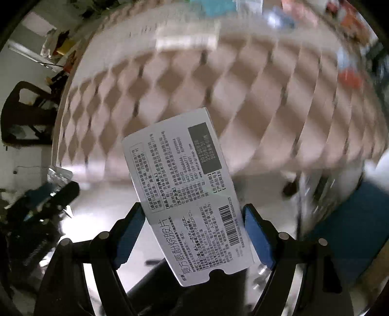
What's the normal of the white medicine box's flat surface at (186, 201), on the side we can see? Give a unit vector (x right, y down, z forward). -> x=0.01, y=-0.07, z=-1.00
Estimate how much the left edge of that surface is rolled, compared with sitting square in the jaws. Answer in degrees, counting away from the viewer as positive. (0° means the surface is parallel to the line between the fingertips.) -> 0
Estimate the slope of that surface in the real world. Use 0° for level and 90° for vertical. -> 10°
